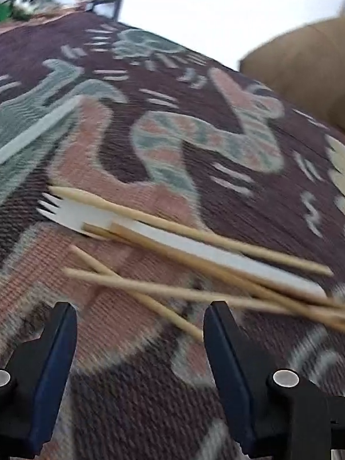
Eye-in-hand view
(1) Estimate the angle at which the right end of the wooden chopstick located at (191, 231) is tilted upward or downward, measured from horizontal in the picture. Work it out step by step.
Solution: Ends: right (332, 274); left (48, 188)
Result: Down by 17 degrees
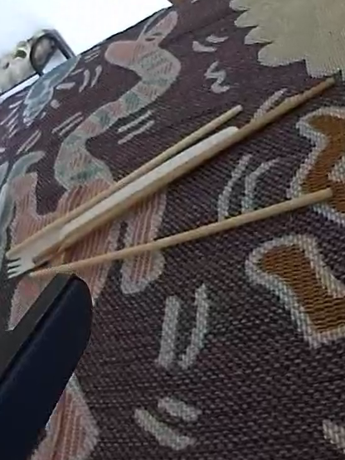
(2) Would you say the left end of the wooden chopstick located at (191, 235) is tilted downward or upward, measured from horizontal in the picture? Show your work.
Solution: Ends: left (50, 273); right (333, 192)
Result: Down
